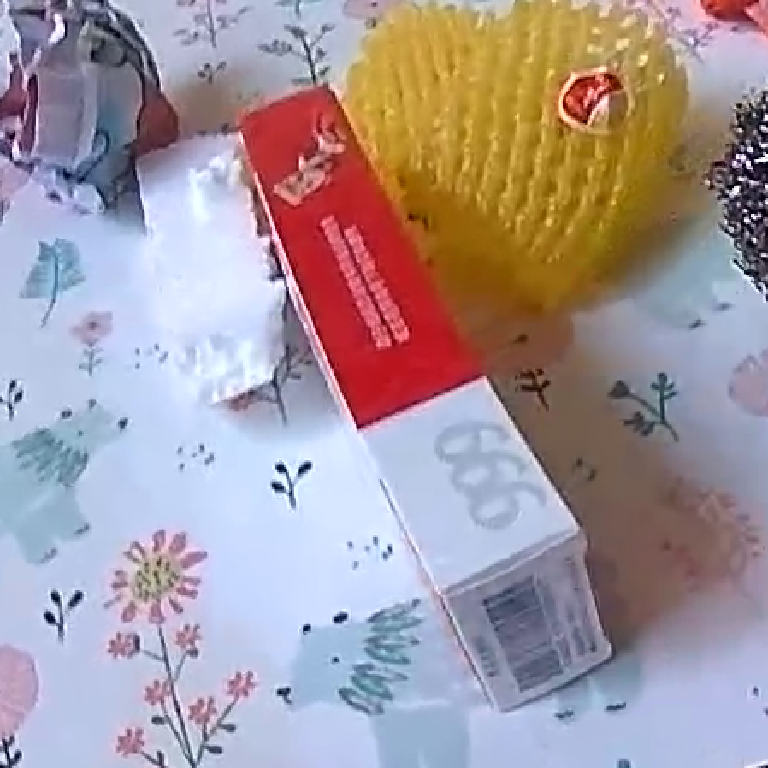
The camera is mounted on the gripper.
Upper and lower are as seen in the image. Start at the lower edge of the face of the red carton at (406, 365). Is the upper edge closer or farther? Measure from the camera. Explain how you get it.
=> Normal (right, down, forward): (-0.20, -0.67, -0.71)
Result: Farther.
